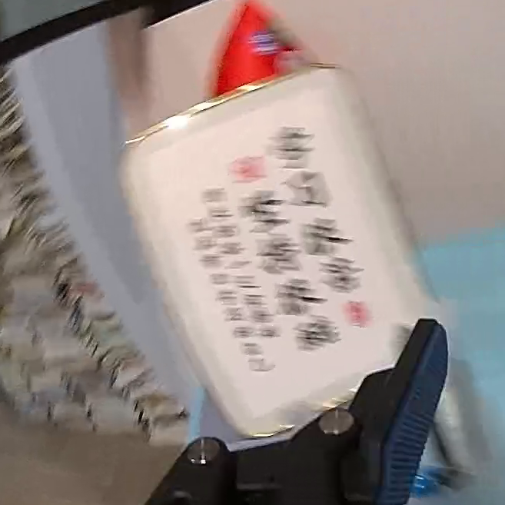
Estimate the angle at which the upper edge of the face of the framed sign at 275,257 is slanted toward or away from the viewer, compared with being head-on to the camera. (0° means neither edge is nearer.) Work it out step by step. Normal (right, down, forward): [-0.10, 0.07, -0.99]
Result: Toward by 5°
